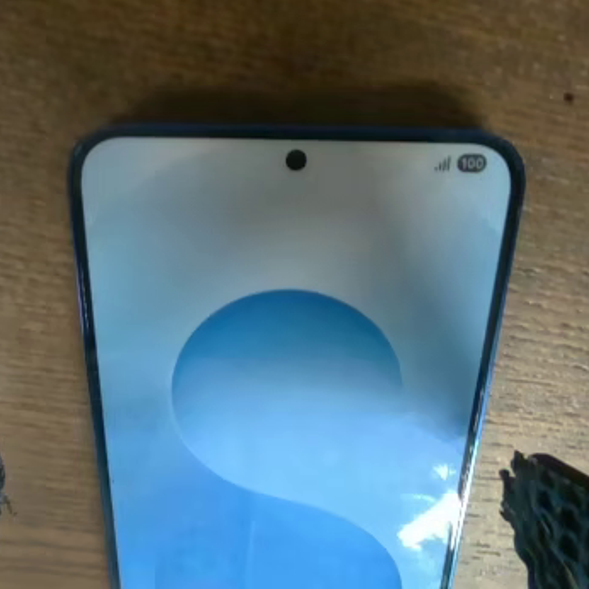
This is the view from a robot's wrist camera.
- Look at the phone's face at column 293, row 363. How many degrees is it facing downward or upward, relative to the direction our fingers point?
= 6° upward
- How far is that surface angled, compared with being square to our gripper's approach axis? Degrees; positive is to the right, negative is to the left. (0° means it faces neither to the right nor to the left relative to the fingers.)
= 0
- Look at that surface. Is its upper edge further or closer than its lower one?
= Closer
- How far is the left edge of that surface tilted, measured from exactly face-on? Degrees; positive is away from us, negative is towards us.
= -2
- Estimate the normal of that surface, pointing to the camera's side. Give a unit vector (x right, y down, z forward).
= (0.04, 0.36, -0.93)
